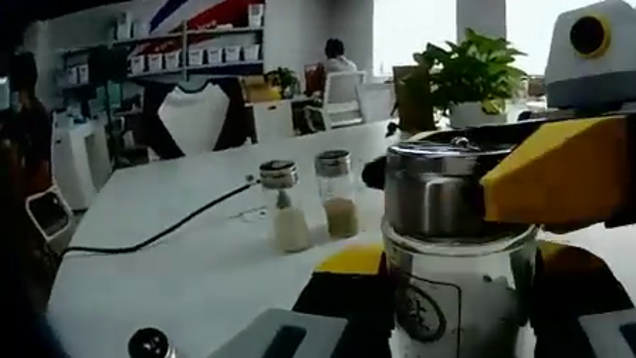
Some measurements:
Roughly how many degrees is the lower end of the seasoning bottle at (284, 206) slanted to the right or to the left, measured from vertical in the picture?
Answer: 12 deg to the right
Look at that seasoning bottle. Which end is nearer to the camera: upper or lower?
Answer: The upper end
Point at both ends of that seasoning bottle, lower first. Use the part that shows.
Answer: (295, 250) and (276, 160)
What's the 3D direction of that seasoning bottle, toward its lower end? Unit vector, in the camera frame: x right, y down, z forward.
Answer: x=0.12, y=0.94, z=0.32
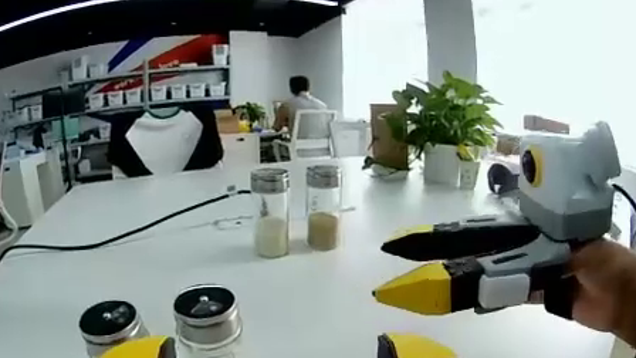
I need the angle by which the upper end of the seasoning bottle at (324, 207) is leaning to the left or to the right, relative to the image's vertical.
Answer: 0 deg
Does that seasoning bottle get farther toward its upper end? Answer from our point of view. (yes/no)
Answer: No
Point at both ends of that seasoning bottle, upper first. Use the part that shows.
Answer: (324, 165) and (324, 249)
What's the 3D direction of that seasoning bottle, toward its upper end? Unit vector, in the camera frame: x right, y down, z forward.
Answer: x=-0.02, y=-0.98, z=-0.20
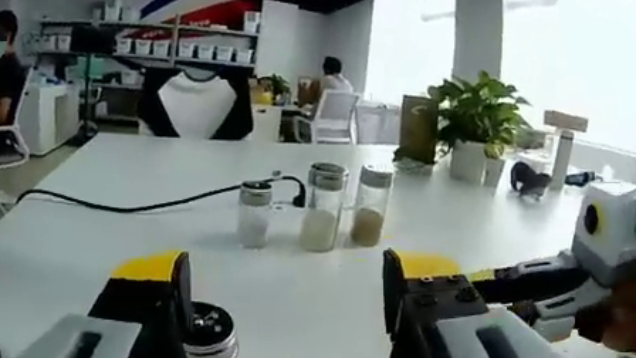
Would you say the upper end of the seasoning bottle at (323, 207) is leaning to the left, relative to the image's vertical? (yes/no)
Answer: No
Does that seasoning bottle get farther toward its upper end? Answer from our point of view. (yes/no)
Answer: No
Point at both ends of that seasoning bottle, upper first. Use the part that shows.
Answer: (330, 163) and (316, 251)
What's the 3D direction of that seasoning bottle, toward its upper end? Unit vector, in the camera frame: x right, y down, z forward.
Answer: x=0.13, y=-0.95, z=-0.29
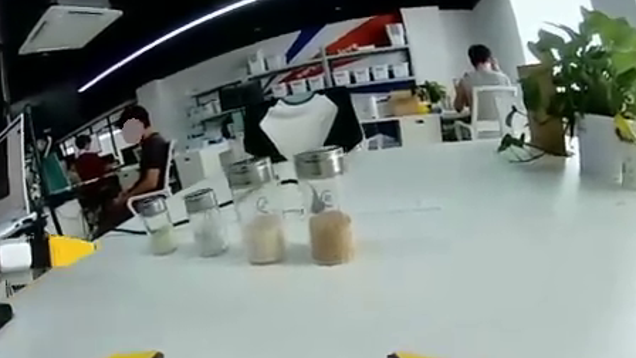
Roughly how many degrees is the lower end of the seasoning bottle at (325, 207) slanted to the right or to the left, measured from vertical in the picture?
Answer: 11 deg to the right
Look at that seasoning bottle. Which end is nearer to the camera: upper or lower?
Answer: The upper end
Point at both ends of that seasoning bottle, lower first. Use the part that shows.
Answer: (335, 264) and (314, 150)
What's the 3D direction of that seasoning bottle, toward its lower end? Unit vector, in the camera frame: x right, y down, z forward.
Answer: x=0.19, y=0.96, z=0.19
